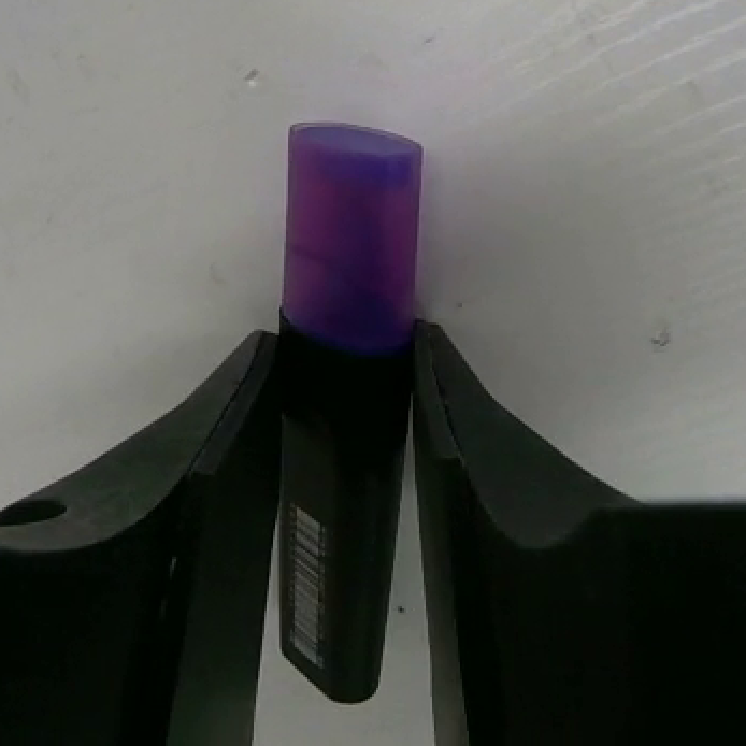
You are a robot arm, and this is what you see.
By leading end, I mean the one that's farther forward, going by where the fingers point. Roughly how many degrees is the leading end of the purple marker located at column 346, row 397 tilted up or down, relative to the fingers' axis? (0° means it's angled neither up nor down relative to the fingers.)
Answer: up by 54 degrees
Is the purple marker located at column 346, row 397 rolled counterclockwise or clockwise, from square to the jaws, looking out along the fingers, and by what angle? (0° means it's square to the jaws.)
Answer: clockwise by 4 degrees
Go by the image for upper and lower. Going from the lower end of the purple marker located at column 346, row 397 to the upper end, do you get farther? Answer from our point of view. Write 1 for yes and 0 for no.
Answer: 0
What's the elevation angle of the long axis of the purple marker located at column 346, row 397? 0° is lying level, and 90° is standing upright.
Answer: 2 degrees
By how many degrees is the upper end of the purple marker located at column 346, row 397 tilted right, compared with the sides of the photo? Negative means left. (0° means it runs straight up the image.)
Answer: 2
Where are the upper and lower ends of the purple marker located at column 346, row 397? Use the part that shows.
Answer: column 354, row 126 and column 336, row 701
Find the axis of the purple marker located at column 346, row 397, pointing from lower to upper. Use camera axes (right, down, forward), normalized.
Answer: (0.04, -0.92, -0.40)
